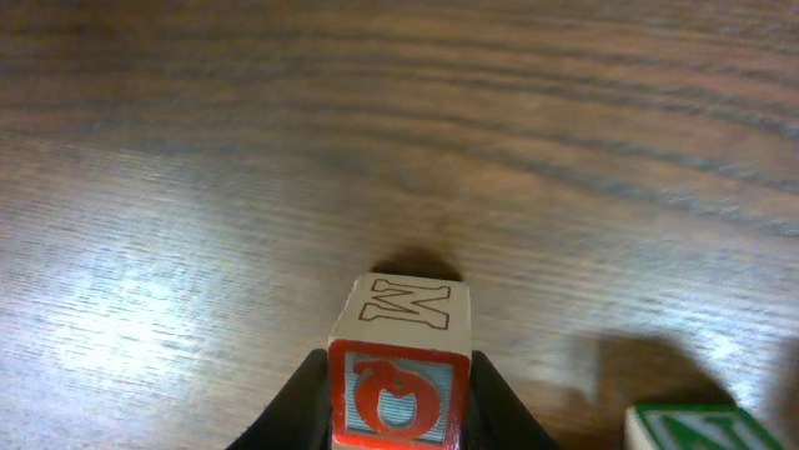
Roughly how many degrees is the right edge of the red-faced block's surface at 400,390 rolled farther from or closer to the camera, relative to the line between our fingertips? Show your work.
Normal (right, down, forward): x=-0.09, y=0.15, z=-0.98
Line between the fingertips: x=1.00, y=0.01, z=0.00
Result: Closer by 5 deg.

